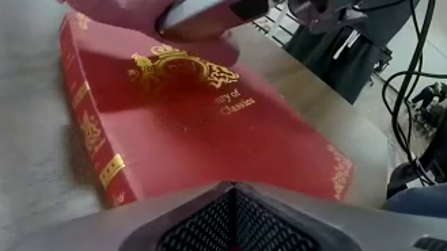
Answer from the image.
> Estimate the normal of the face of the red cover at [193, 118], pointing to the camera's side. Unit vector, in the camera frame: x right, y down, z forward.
(0.39, -0.62, -0.68)
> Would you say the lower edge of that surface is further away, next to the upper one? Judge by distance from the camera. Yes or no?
no
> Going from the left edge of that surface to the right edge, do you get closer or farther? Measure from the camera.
farther
